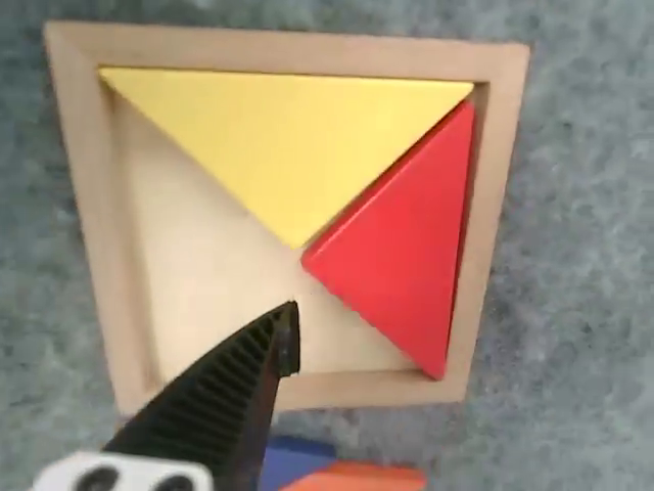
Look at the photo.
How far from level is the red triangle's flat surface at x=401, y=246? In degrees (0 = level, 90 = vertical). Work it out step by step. Normal (right, down, forward): [0.14, 0.39, -0.91]
Up: [0.10, 0.39, -0.91]
Result: 2°.
